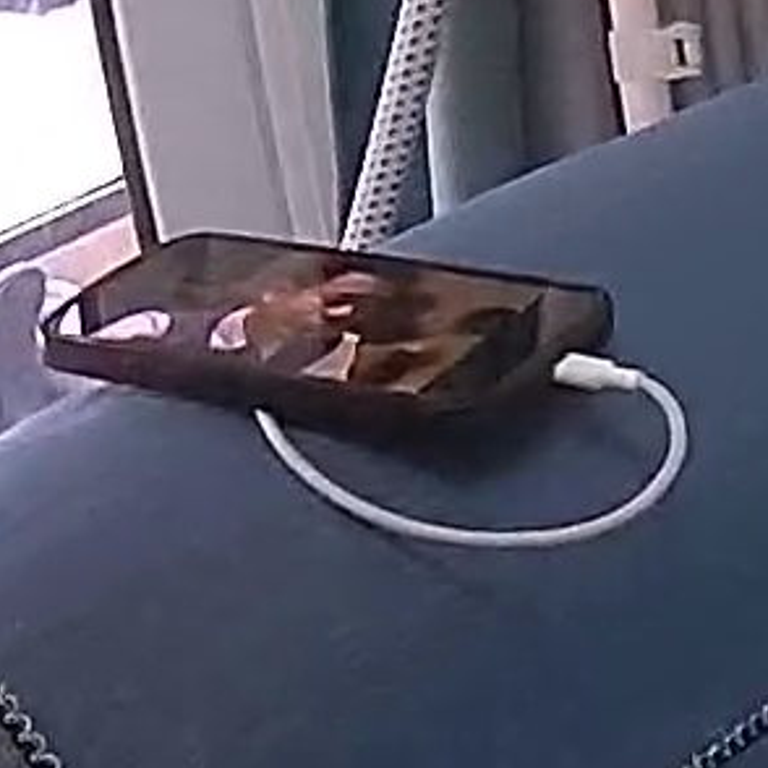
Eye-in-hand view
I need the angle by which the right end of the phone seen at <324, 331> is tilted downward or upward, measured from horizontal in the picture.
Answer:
downward by 5°
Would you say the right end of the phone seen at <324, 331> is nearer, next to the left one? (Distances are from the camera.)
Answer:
yes
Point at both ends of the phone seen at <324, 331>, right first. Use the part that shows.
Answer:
<607, 359> and <45, 307>
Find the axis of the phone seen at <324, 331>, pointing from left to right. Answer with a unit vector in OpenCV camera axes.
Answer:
x=0.86, y=0.10, z=-0.49
